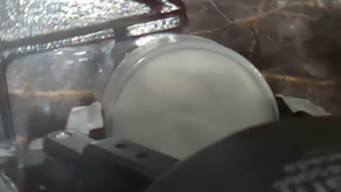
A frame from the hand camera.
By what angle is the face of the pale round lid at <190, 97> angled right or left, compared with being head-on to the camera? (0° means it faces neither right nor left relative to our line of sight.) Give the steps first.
Normal (right, down, forward): (0.10, 0.19, -0.98)
Result: right by 8 deg
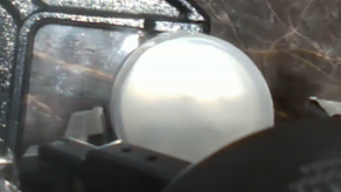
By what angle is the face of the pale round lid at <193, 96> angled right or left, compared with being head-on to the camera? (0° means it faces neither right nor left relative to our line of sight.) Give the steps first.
Normal (right, down, forward): (0.13, 0.07, -0.99)
Result: right by 10 deg
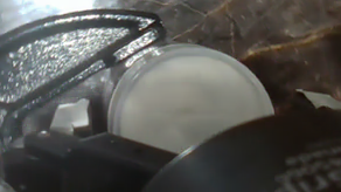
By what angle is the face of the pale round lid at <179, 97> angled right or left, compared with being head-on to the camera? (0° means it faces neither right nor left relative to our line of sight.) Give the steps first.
Normal (right, down, forward): (0.23, 0.20, -0.95)
Result: right by 14 deg
